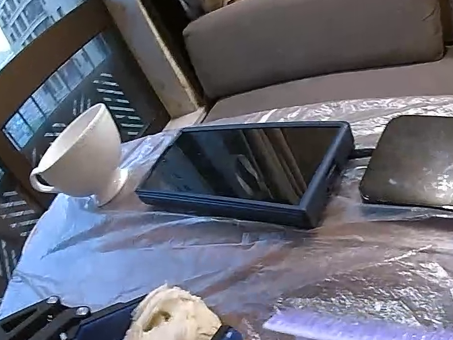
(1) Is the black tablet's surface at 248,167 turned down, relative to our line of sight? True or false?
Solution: false
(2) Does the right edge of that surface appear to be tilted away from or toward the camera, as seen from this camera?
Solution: toward the camera
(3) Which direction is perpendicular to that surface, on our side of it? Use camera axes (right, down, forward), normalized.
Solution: (-0.50, -0.67, -0.55)
